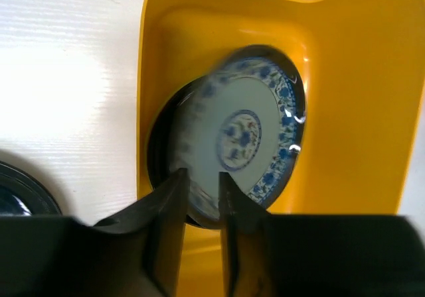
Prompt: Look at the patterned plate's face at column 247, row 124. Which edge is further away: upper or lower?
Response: lower

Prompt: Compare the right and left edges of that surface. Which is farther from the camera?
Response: right

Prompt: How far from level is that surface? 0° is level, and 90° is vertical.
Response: 6 deg

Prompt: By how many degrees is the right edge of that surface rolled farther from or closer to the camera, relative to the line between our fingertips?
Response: farther by 21 deg

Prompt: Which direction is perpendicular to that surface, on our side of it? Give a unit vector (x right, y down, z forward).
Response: x=0.35, y=0.33, z=-0.88

